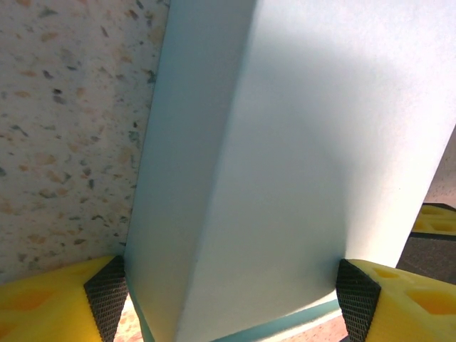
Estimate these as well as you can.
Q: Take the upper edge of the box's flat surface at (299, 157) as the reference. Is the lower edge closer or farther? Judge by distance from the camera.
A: Farther
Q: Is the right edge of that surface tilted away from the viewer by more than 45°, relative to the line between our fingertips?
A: No
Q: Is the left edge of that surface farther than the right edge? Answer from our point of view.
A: No
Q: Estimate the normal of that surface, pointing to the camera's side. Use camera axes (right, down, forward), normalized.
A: [0.48, 0.32, -0.82]
